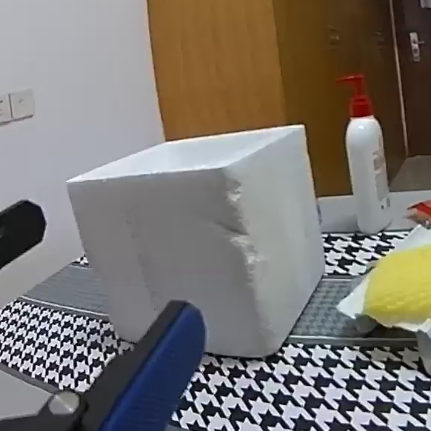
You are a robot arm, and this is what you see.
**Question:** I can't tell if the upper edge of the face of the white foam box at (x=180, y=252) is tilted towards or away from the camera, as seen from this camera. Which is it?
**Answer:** towards the camera

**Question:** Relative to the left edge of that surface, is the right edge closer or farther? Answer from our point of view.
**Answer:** closer

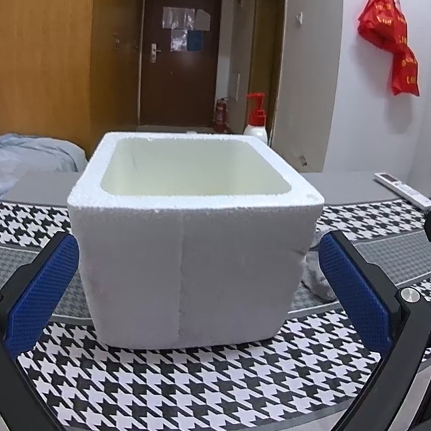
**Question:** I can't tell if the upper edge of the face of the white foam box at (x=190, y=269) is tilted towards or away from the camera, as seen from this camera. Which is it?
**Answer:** towards the camera

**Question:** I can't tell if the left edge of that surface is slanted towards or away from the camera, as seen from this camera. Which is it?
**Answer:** towards the camera

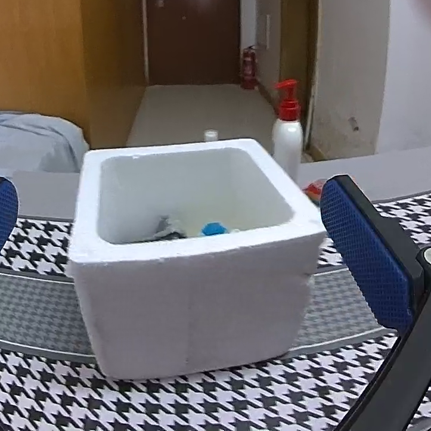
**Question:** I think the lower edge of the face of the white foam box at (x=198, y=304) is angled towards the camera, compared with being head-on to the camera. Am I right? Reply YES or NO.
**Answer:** NO

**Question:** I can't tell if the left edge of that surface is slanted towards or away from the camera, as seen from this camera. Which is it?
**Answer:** towards the camera

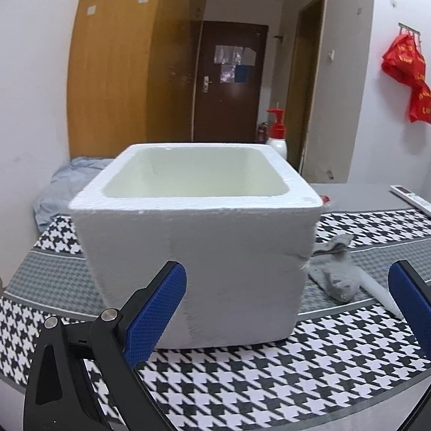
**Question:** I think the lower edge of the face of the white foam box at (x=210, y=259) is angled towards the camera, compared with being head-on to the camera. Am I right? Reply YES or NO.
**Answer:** NO

